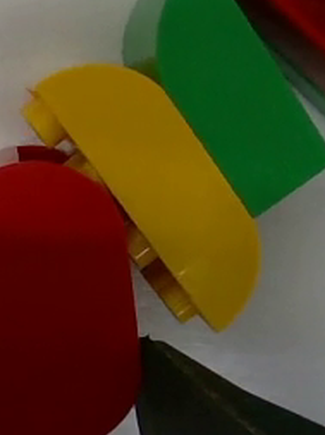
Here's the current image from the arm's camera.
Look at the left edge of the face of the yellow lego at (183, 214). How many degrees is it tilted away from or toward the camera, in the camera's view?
toward by 22°
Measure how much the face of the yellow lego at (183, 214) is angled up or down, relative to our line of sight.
down by 8°
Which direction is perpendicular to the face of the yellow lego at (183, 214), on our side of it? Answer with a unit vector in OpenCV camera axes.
[0.35, 0.13, -0.93]
